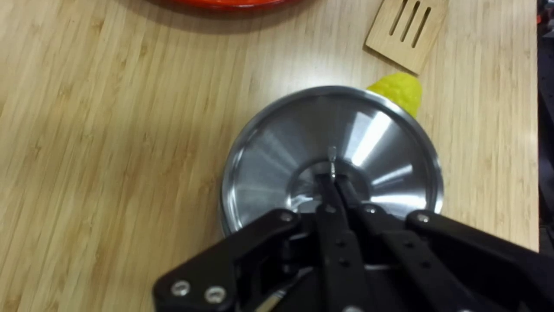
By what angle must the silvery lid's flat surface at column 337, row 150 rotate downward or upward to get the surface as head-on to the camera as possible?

Turn it down by 4°

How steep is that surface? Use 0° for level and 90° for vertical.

12°

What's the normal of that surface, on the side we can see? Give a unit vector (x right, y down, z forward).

(-0.02, -0.05, -1.00)

